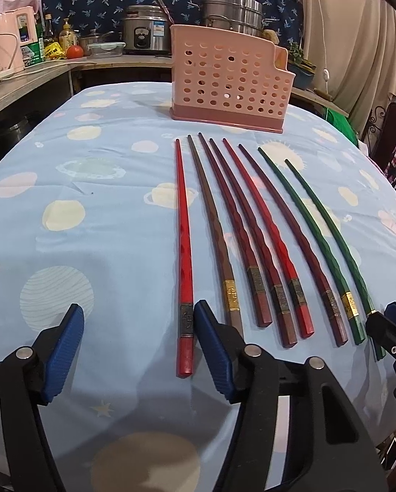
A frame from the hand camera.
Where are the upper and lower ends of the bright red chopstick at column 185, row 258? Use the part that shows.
column 176, row 139 and column 184, row 377
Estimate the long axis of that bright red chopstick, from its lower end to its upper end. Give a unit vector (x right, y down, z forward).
[-0.07, -0.78, 0.62]
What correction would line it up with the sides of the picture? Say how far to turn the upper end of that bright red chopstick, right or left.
Turn it 2° right
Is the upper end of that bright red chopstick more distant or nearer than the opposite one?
More distant
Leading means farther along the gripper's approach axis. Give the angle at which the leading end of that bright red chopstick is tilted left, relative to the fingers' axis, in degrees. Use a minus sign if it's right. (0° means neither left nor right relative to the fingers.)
-7
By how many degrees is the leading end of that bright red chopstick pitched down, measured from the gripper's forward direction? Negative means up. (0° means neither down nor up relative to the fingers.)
-36
